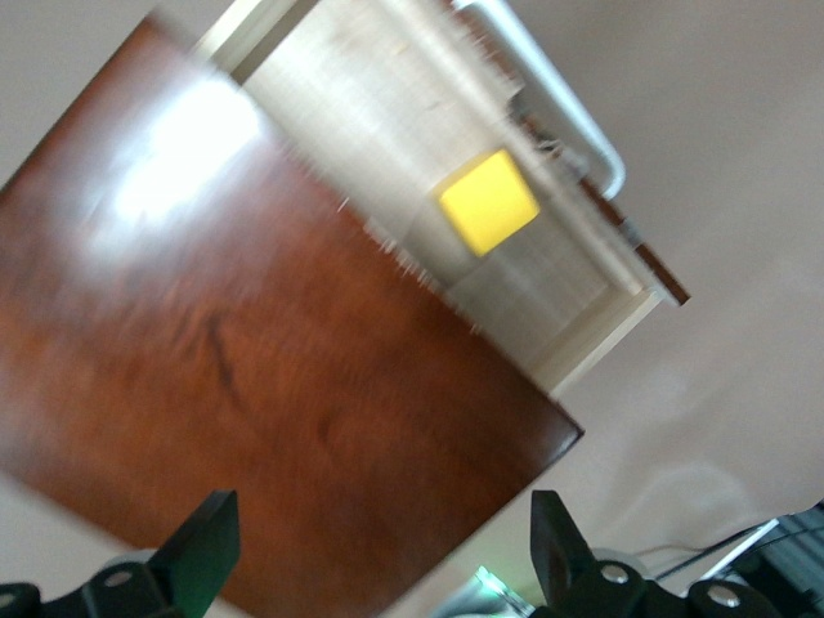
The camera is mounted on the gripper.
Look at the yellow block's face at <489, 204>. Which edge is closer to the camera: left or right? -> left
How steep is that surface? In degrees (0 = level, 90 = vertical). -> 4 degrees
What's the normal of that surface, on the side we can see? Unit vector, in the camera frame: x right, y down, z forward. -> x=0.09, y=0.23, z=-0.97
